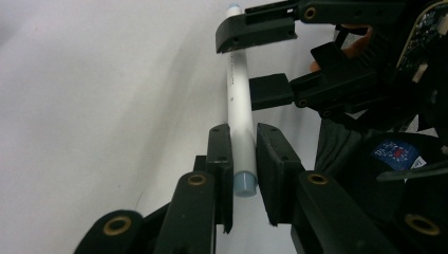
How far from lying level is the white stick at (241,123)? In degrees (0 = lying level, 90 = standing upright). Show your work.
Ends: upper (236,50); lower (247,196)
Axis, lower to upper (right, down, forward): x=-0.02, y=-0.85, z=0.53
Up: x=0.25, y=-0.39, z=-0.89
Result: 9 degrees

